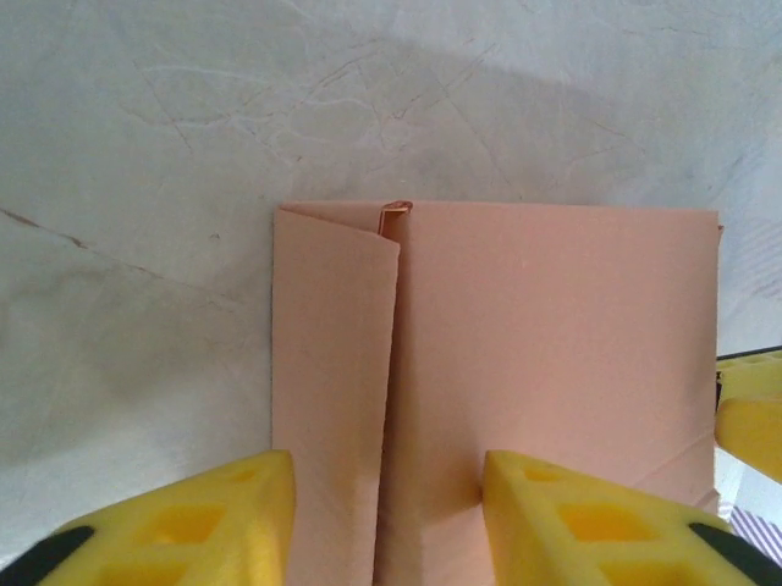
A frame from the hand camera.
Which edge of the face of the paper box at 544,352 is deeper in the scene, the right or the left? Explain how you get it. Normal (right, down, forward): (0.62, 0.06, -0.78)
Result: the right edge
